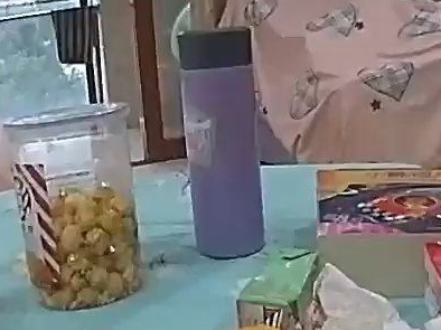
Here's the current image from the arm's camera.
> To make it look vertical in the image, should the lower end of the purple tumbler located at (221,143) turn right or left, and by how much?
turn it 5 degrees left
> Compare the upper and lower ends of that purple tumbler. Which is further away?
the lower end
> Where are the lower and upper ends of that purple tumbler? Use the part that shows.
(231,257) and (211,28)
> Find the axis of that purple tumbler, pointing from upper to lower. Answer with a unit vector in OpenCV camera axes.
(0.09, 0.97, 0.24)
